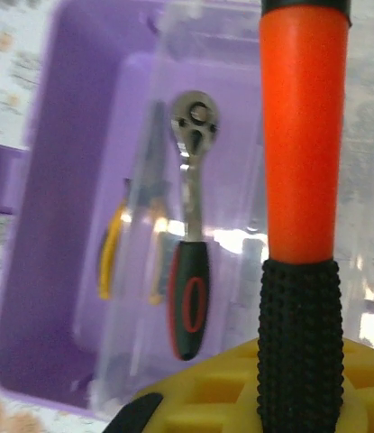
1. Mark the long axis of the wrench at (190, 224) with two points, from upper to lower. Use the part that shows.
(196, 91) and (186, 360)
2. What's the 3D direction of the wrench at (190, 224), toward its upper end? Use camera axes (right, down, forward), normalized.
(0.03, -1.00, 0.07)
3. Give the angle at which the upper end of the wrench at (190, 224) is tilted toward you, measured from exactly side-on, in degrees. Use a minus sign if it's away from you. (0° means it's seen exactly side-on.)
-3
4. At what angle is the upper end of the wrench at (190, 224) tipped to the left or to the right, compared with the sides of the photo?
Right by 2°
